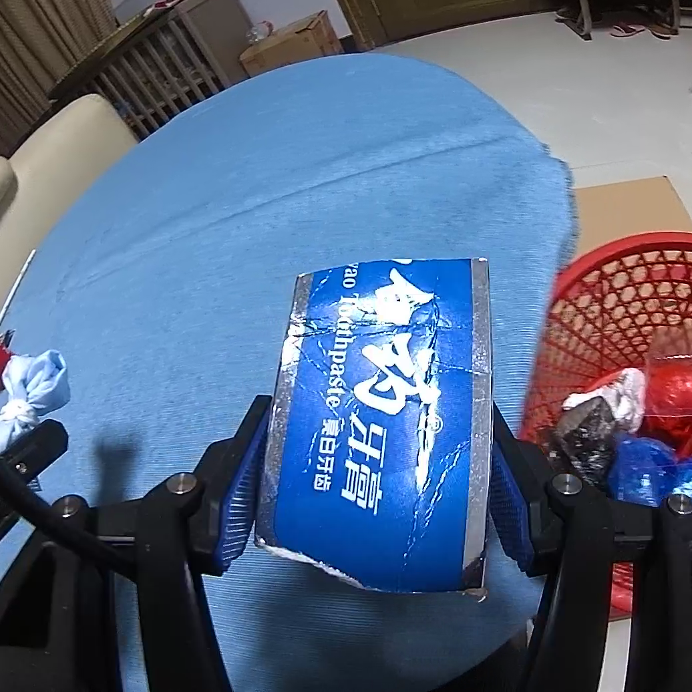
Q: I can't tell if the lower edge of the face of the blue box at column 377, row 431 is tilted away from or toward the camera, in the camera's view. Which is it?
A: Toward
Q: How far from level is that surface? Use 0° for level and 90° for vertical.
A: 11°
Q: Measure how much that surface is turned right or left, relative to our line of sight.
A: 10° left
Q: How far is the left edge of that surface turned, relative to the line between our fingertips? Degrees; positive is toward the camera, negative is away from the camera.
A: -11
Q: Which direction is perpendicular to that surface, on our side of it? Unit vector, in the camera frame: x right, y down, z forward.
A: [-0.23, -0.43, -0.87]
